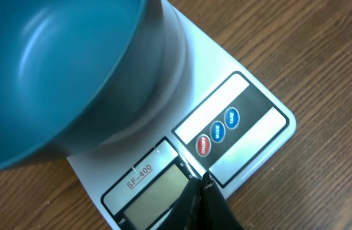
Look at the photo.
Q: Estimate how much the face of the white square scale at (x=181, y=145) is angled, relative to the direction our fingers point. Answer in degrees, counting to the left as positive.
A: 9
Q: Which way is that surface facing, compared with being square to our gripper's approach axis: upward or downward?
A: Upward.
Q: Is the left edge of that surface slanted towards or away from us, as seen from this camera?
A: Away from us.
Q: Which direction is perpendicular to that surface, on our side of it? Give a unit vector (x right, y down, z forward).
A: (-0.25, -0.18, -0.95)
